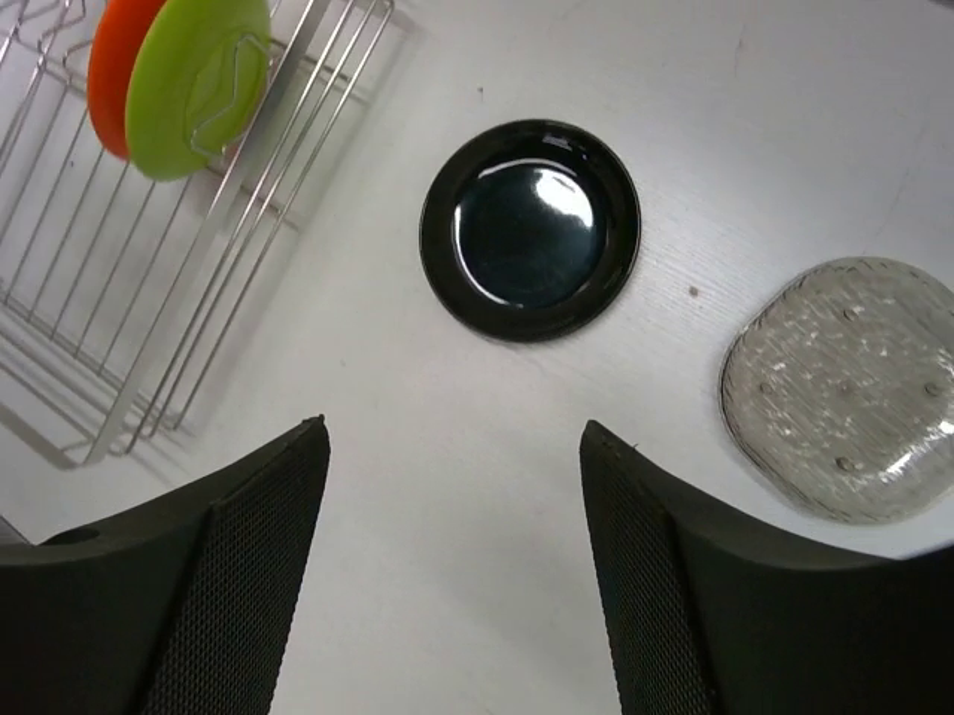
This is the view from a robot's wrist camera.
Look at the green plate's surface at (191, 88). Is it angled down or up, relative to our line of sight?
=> Down
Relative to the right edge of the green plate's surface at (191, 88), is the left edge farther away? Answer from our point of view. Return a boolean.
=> False
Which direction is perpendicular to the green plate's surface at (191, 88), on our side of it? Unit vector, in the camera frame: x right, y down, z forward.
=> (0.80, 0.59, -0.14)
